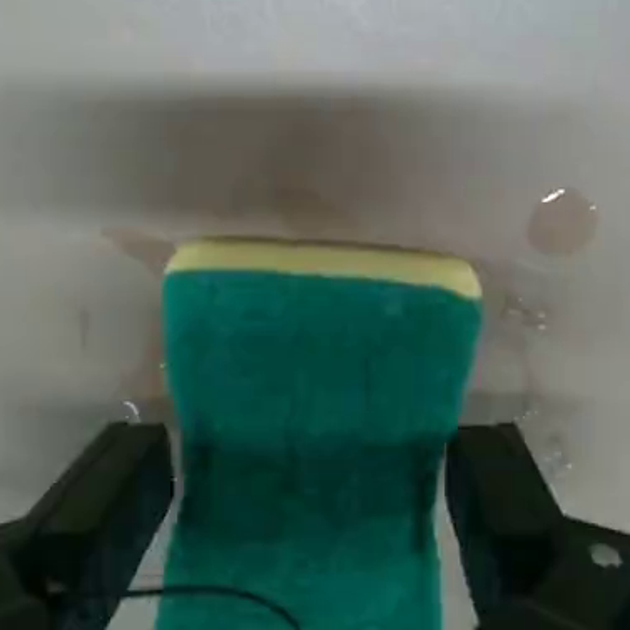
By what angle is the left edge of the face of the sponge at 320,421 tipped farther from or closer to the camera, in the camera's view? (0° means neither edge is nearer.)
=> farther from the camera by 2 degrees
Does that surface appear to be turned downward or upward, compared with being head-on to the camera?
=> downward
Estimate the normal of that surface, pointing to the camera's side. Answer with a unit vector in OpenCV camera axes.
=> x=-0.04, y=0.32, z=-0.95
